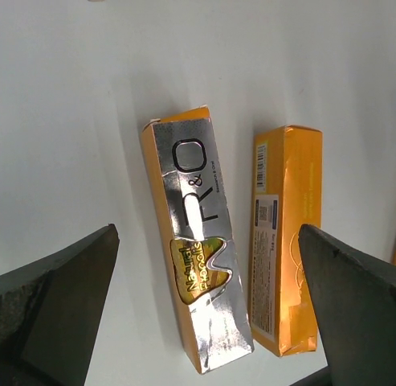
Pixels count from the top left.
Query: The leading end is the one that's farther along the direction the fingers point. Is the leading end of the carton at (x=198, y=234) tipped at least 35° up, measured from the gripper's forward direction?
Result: yes
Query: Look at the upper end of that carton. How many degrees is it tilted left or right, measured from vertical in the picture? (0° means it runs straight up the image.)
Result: left by 10°
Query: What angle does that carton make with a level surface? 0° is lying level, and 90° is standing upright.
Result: 1°
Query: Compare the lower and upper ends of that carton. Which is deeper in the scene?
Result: the lower end
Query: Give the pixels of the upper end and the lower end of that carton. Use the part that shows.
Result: (x=175, y=111) and (x=223, y=368)
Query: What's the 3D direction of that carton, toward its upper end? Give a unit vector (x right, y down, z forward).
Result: (-0.18, -0.98, -0.07)
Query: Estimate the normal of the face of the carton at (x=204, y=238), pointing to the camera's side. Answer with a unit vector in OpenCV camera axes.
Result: (0.35, -0.01, -0.93)
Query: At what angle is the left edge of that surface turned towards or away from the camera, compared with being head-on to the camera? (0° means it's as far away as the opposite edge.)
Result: towards the camera by 22°
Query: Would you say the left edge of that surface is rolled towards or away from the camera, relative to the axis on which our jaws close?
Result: towards the camera
